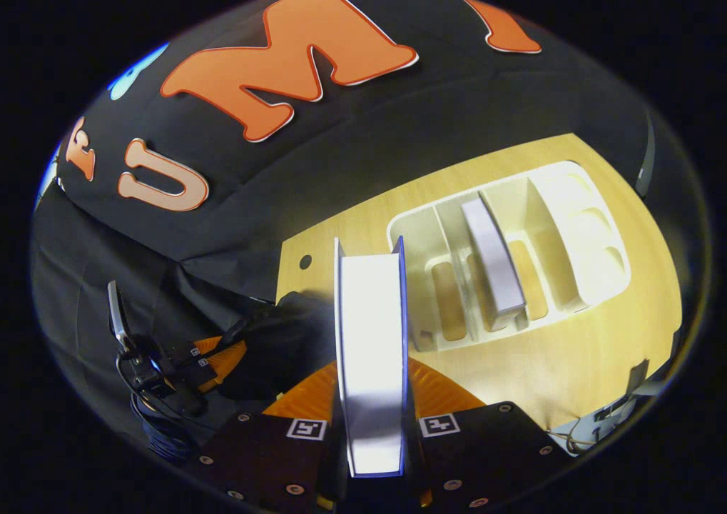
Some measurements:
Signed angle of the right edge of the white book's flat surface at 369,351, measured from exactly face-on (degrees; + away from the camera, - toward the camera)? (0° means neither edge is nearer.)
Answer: -2
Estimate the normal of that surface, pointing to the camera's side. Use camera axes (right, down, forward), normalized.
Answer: x=-0.05, y=-0.27, z=-0.96
